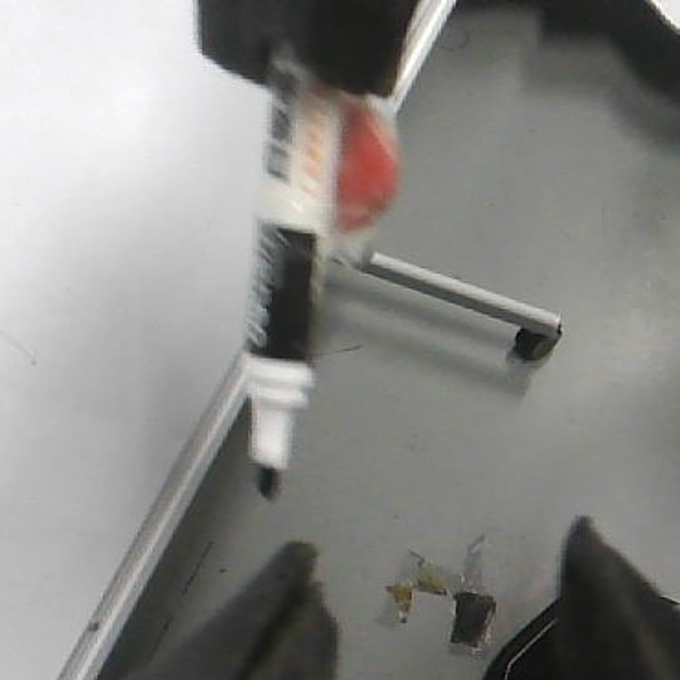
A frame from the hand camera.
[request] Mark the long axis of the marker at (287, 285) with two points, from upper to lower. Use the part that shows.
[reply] (312, 61) and (263, 496)
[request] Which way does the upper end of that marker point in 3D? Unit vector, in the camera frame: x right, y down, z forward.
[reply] (0.13, -0.98, -0.16)
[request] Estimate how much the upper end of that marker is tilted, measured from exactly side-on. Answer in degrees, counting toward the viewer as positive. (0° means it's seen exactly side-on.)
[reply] 6
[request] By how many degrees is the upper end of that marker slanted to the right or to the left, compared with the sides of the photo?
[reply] Right by 6 degrees.
